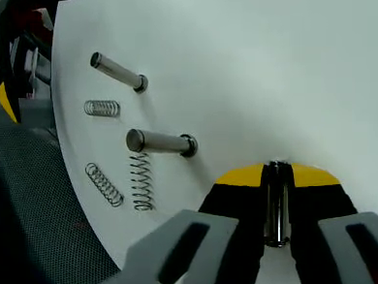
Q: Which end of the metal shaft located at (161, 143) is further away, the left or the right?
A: right
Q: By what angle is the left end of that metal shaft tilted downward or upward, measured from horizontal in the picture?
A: up by 6 degrees
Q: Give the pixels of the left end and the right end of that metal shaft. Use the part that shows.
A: (126, 139) and (197, 146)
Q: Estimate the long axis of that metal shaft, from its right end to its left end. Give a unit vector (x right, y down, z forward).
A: [-0.49, -0.03, -0.87]
